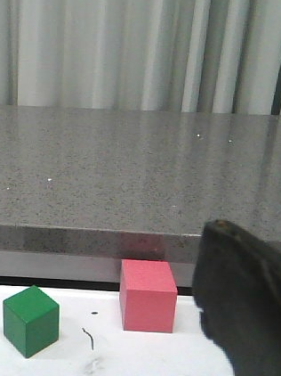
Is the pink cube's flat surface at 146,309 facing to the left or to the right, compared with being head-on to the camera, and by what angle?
8° right
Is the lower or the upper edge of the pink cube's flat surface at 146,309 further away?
lower
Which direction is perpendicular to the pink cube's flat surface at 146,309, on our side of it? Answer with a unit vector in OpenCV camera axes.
[0.11, 0.44, -0.89]
